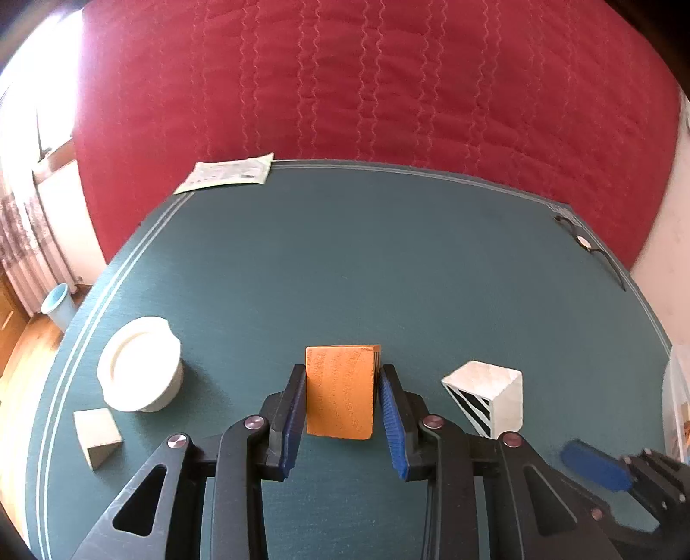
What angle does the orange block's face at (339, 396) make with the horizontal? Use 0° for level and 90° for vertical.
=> 44 degrees.
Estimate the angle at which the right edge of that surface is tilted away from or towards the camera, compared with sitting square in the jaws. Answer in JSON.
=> {"direction": "towards", "degrees": 15}
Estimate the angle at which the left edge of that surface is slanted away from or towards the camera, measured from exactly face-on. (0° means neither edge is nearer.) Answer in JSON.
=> {"direction": "away", "degrees": 16}
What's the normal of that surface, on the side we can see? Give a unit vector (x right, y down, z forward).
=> x=-0.25, y=-0.11, z=-0.96
